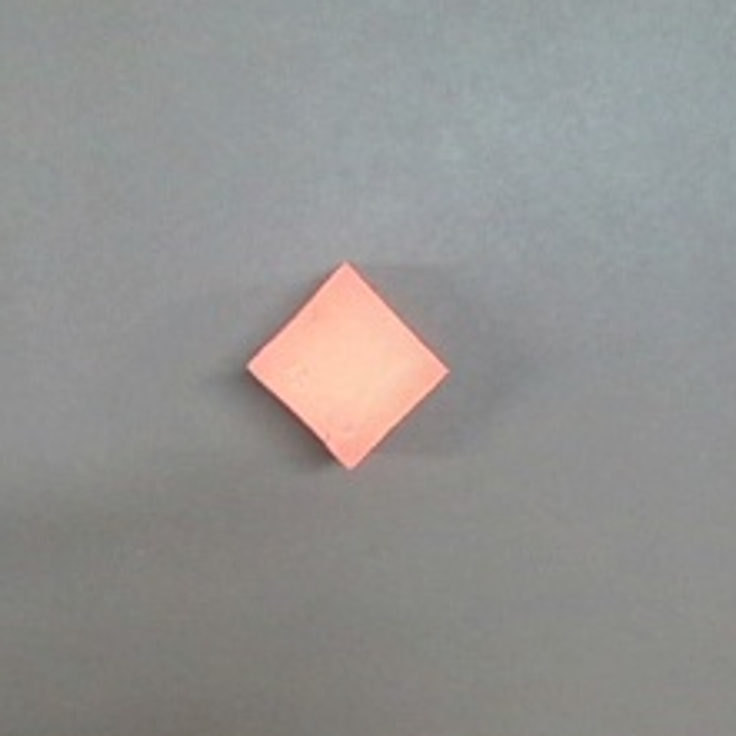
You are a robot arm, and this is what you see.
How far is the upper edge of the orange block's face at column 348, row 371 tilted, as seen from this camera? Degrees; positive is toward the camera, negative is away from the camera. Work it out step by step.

Normal (right, down, forward): x=0.00, y=0.07, z=-1.00
Result: 4

